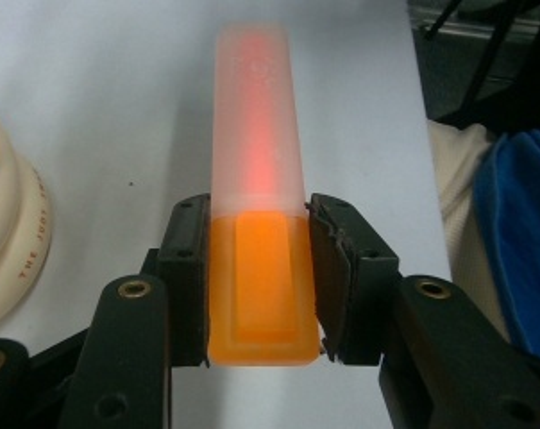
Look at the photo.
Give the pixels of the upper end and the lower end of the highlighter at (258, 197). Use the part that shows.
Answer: (256, 24) and (260, 364)
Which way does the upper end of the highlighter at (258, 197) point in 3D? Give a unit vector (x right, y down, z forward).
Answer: [-0.02, -0.88, 0.47]
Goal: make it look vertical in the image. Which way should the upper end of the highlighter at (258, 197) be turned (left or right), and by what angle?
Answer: Turn it right by 1°.
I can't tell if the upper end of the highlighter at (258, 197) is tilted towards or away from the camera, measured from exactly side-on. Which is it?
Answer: Away.
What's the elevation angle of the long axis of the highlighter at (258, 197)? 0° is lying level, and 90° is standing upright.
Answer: 3°.
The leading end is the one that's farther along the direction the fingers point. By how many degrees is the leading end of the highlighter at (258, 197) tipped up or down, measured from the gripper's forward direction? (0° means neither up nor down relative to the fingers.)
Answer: Up by 44°.
